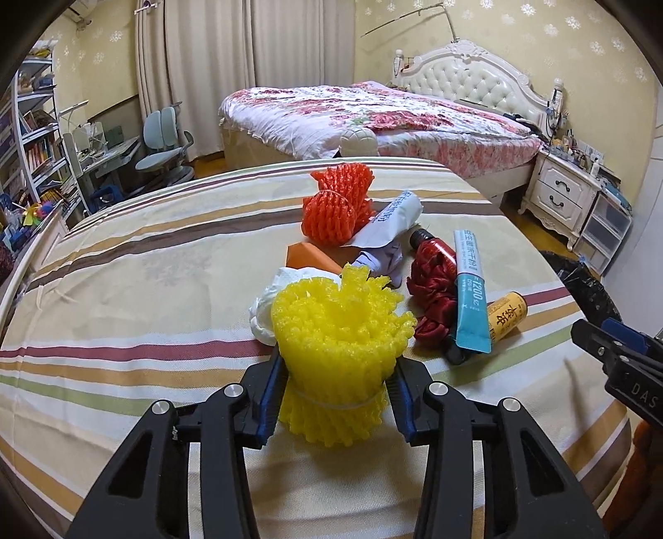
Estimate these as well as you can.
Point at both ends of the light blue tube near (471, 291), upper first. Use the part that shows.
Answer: (463, 229) and (474, 354)
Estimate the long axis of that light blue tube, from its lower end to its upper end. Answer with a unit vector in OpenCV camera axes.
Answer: (0.25, -0.76, 0.60)
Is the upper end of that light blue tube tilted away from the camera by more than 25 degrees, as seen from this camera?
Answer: Yes
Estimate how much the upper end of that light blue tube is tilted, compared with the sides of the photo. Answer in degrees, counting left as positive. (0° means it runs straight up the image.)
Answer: 5
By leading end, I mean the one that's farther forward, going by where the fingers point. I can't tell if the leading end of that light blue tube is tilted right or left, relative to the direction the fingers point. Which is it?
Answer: Right
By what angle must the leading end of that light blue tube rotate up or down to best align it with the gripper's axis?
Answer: Turn it down by 38 degrees
